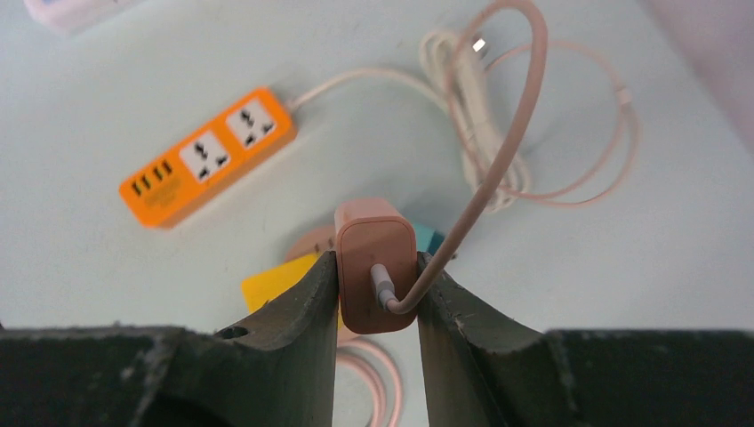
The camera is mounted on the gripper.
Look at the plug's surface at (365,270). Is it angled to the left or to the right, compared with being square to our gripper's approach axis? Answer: To the right
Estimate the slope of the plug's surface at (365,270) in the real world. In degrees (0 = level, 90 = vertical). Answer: 14°
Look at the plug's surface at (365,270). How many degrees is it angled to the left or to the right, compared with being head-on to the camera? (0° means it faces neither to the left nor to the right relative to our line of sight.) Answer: 6° to the right
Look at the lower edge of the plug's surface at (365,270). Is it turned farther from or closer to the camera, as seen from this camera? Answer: Farther from the camera
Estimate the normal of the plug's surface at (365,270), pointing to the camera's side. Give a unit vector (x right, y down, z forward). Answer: (0.13, 0.13, -0.98)
